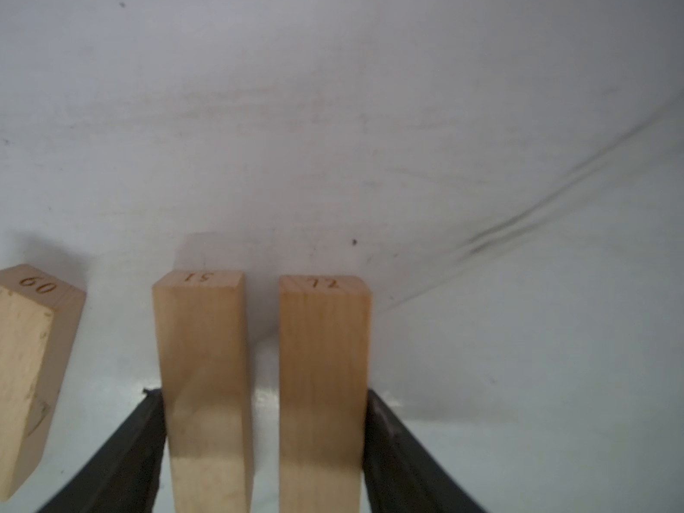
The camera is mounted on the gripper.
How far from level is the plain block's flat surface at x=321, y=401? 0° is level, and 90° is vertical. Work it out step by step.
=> Normal (right, down, forward): x=0.22, y=0.22, z=-0.95
Up: x=0.17, y=0.24, z=-0.96
Result: 3°.
